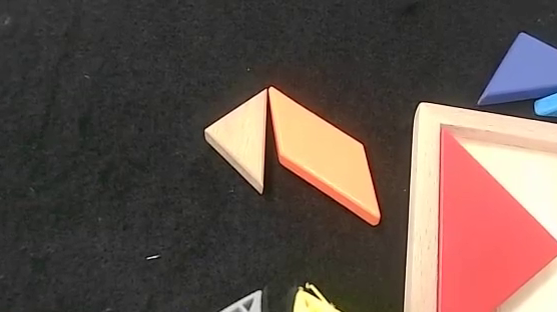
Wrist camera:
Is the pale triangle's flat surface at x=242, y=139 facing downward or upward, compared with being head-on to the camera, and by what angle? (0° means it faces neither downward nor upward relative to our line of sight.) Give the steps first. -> Normal (right, down, forward): [0.02, -0.52, -0.85]
Result: Upward by 33°.
